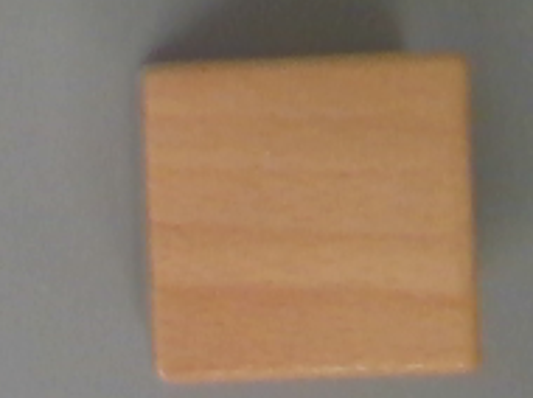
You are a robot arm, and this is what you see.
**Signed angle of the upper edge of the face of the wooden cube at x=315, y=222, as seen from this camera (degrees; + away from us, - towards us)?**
-7

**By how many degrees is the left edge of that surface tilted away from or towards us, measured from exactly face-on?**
7° towards us

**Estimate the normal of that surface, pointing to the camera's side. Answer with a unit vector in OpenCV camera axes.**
x=0.10, y=0.10, z=-0.99

